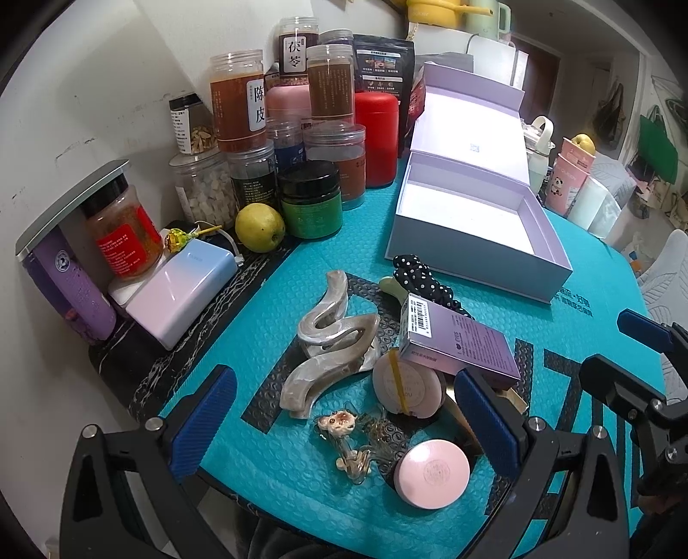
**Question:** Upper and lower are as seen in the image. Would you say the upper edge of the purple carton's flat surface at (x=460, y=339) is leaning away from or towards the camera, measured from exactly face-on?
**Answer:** away from the camera

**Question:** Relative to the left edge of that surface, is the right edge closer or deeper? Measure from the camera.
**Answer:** deeper

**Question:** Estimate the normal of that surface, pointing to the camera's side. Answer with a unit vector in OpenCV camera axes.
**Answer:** [0.30, -0.78, -0.54]

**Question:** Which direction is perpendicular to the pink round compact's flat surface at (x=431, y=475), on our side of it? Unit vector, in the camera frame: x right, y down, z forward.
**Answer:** [0.06, -0.68, -0.73]

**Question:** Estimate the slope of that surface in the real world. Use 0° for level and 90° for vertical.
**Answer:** 2°

